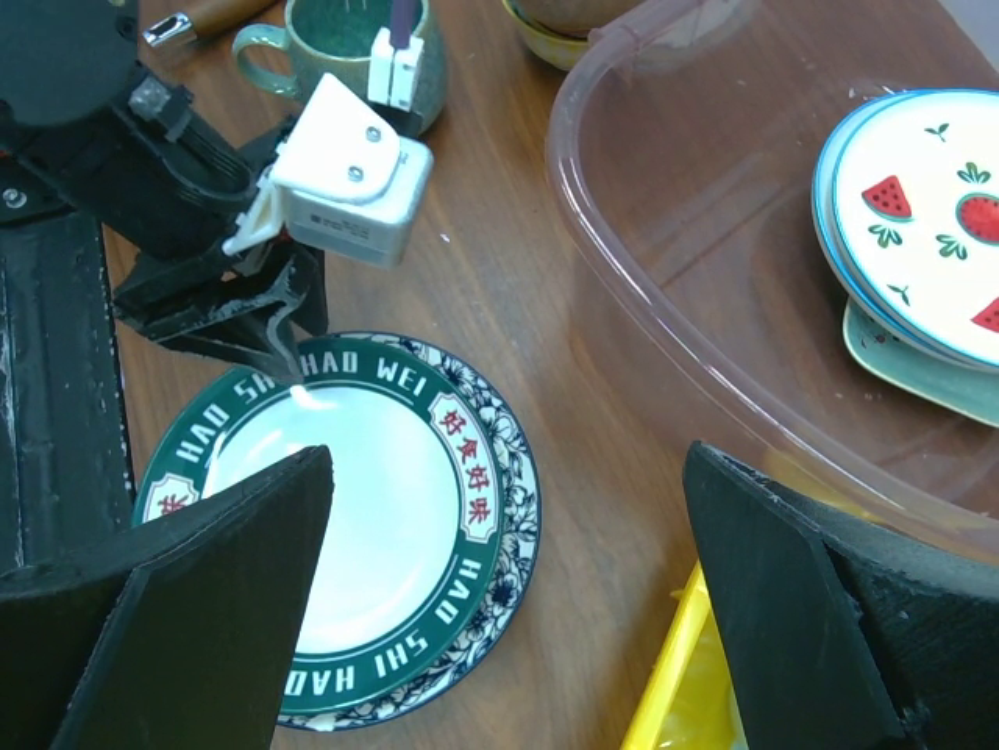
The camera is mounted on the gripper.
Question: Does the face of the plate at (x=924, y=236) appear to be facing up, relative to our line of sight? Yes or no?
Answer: Yes

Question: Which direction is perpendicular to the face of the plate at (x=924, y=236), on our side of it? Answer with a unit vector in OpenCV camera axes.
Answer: x=0.01, y=-0.38, z=-0.92

